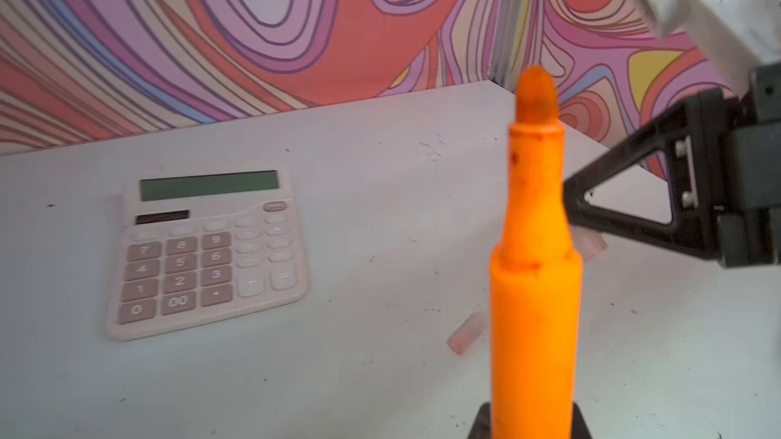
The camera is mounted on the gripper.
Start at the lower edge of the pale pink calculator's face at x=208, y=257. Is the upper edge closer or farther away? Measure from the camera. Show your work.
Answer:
Normal (right, down, forward): x=0.05, y=-0.67, z=-0.74
Result: farther away
